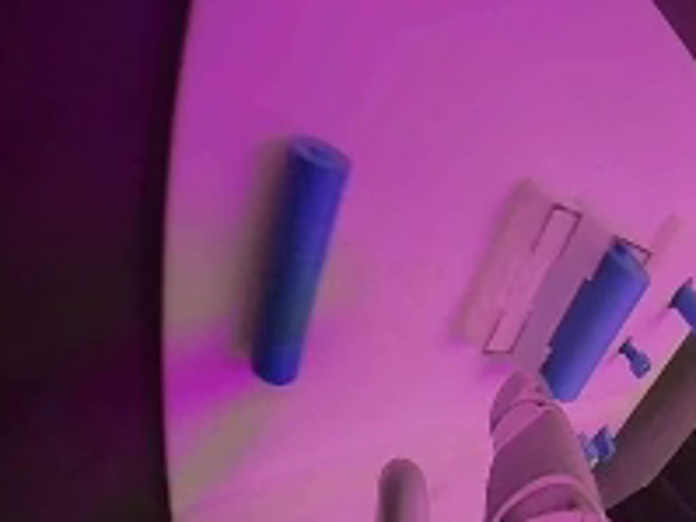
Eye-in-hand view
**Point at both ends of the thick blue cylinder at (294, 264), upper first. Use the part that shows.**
(322, 144) and (273, 383)

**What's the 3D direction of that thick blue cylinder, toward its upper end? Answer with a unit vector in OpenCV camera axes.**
x=0.28, y=-0.87, z=-0.41

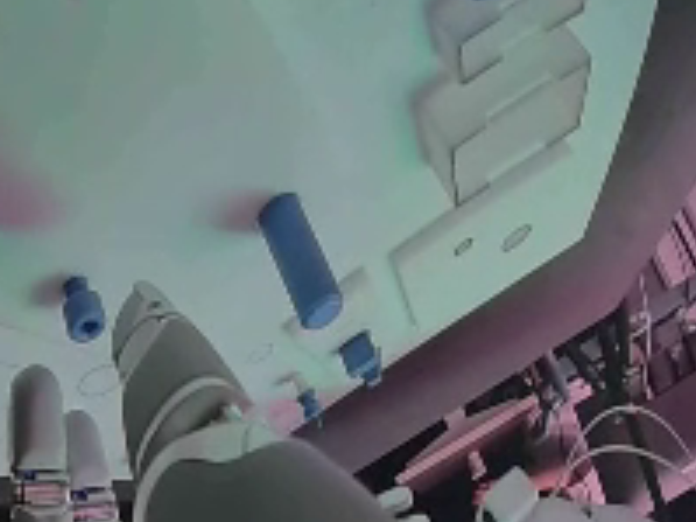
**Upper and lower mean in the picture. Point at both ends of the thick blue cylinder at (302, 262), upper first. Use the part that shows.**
(274, 201) and (328, 324)

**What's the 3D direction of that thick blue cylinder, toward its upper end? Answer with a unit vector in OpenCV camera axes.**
x=-0.43, y=-0.76, z=0.49

